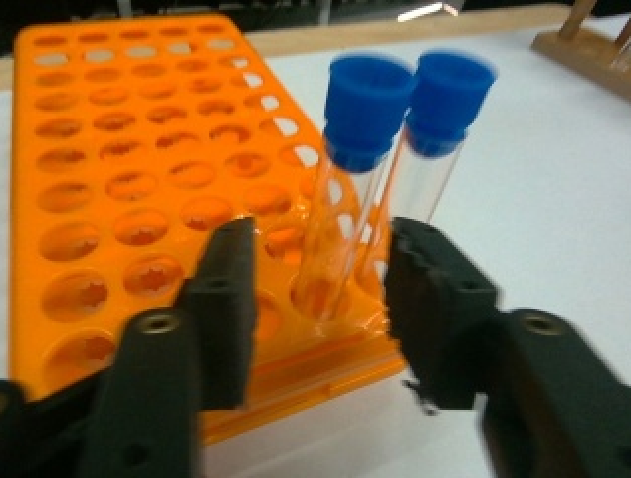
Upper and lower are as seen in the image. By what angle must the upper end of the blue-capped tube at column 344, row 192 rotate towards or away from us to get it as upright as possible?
turn it 2 deg away from us
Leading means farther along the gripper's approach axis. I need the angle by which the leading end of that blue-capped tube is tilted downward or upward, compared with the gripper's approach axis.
59 deg down
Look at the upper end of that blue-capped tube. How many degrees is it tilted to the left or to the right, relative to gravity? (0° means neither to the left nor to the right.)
1 deg right
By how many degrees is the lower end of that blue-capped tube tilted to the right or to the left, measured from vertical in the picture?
14 deg left
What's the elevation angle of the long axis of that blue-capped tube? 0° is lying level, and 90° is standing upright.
88 deg
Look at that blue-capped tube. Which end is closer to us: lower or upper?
upper
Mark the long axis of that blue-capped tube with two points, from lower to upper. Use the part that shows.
column 312, row 318 and column 378, row 55
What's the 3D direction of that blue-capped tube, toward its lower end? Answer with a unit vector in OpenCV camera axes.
(-0.14, 0.66, 0.74)
